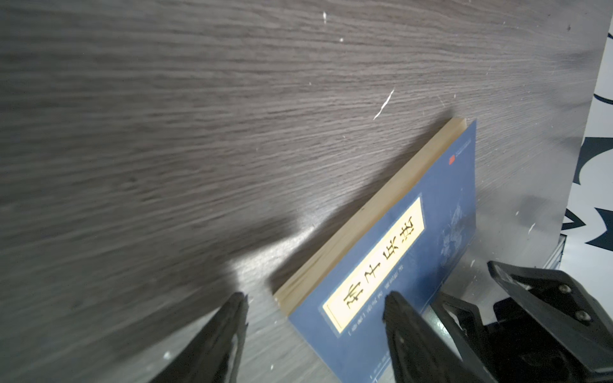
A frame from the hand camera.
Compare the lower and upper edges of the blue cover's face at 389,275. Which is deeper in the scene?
the lower edge
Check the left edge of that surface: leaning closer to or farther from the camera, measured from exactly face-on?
closer to the camera
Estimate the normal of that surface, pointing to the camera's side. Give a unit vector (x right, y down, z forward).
x=0.51, y=0.25, z=-0.82
